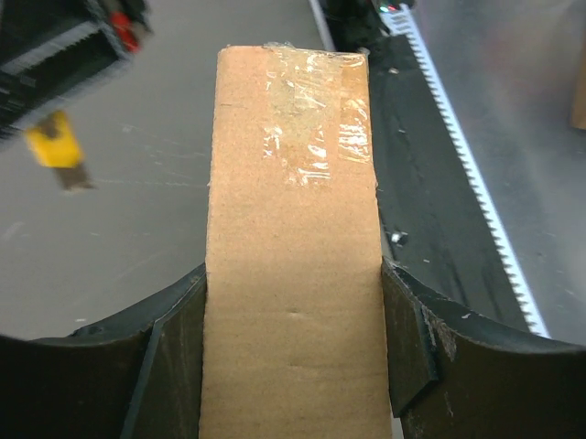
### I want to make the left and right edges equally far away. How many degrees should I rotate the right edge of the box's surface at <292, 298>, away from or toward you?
Turn it toward me by 6°

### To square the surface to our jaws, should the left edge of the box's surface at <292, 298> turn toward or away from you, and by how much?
Turn it away from me by 8°

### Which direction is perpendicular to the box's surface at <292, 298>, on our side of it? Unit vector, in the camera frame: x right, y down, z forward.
(0.11, -0.32, -0.94)

